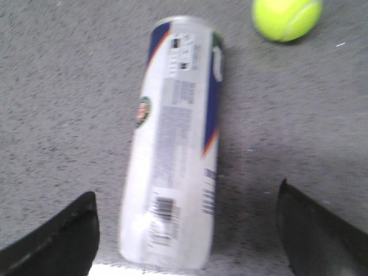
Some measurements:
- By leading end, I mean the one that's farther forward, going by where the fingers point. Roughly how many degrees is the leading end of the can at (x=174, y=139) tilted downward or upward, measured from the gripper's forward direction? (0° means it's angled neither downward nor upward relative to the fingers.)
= 50° up.
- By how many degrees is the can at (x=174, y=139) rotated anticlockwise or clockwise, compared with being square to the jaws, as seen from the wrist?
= 11° clockwise.
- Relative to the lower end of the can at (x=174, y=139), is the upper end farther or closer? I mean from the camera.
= Farther.
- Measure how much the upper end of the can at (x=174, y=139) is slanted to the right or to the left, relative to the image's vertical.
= 9° right.
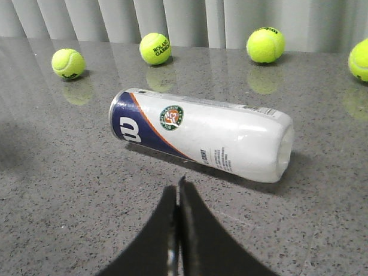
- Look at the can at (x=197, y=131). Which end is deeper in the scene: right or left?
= Left.
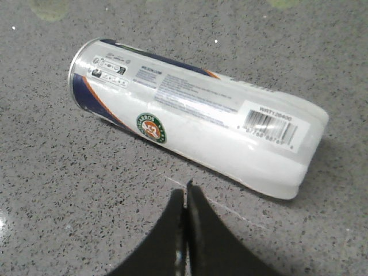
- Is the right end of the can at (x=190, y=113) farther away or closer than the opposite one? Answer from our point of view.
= Closer.
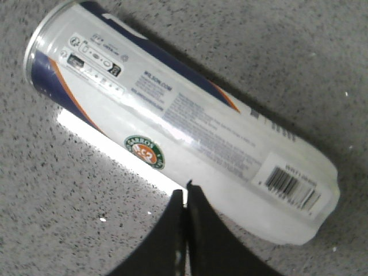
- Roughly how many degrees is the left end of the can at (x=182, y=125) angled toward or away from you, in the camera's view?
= 4° away.
